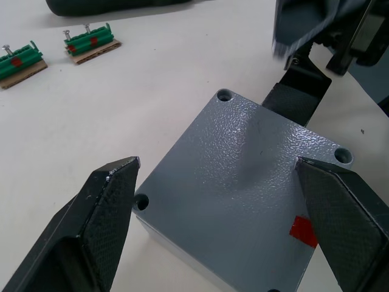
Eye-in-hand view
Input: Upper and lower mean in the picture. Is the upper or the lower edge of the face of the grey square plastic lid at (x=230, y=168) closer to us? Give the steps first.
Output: Normal (right, down, forward): x=0.00, y=-0.53, z=-0.85
Result: the lower edge
